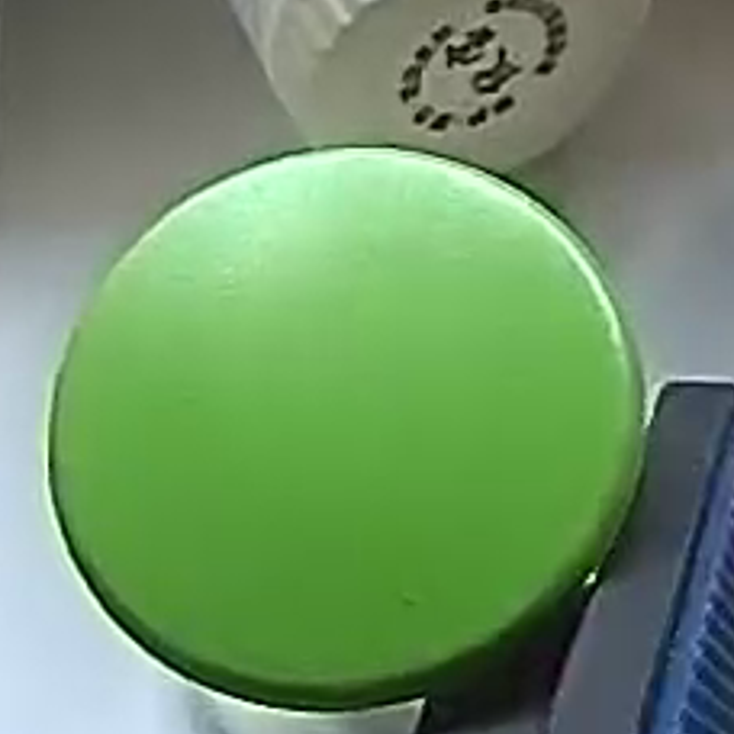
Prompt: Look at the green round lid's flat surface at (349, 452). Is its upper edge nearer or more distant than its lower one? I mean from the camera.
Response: More distant

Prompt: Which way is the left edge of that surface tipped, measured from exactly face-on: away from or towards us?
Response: Away

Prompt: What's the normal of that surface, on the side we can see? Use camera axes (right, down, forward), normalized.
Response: (-0.20, -0.44, -0.88)

